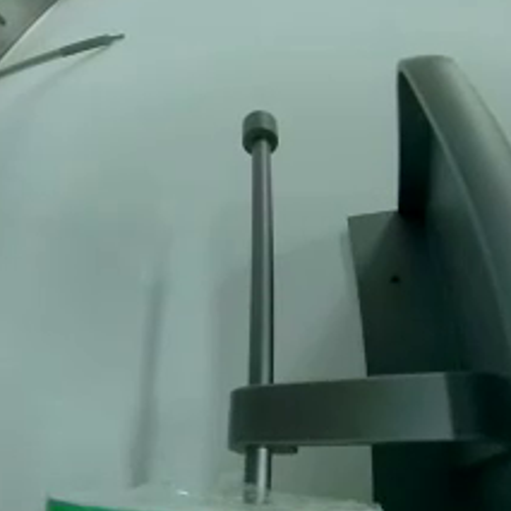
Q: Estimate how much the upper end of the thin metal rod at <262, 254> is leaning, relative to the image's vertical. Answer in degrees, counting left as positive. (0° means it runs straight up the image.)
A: 1
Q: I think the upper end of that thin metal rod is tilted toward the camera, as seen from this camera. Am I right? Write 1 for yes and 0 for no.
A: 0
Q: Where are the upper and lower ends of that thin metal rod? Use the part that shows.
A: <259, 111> and <262, 385>
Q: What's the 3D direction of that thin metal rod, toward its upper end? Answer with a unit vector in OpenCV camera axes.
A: [0.00, -0.78, 0.63]
